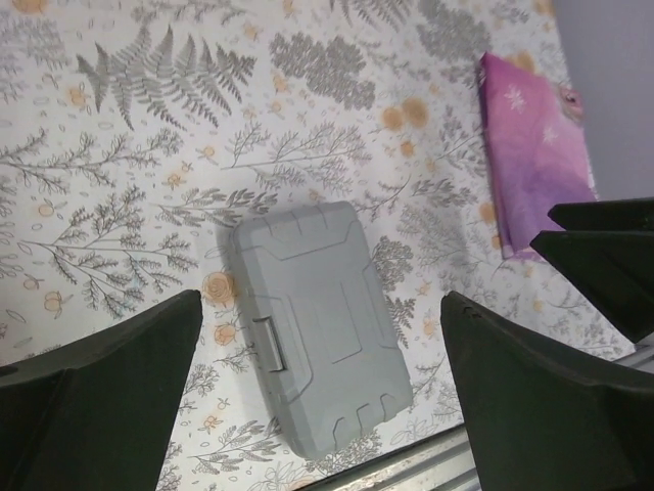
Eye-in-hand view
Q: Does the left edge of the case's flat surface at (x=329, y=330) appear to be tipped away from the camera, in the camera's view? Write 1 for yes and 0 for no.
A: 0
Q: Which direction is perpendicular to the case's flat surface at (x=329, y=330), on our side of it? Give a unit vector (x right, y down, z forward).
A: [0.46, -0.19, -0.87]
